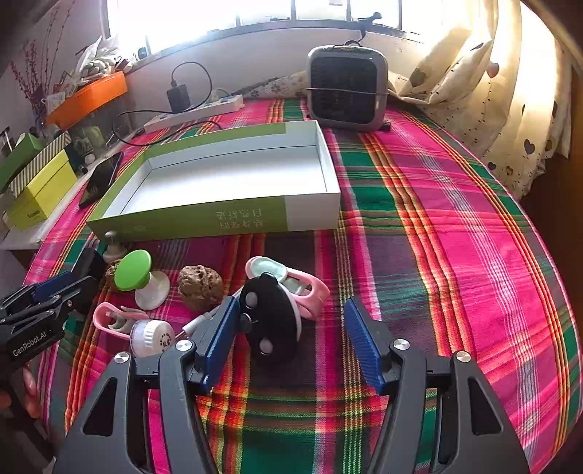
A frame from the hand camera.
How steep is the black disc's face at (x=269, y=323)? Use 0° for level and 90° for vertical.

36°

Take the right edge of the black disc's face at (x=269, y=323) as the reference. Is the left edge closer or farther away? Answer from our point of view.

Farther away

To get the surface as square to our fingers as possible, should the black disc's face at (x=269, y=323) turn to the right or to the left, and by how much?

Turn it right by 17°

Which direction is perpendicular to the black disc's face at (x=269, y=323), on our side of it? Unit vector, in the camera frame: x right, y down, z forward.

(-0.27, -0.12, -0.96)

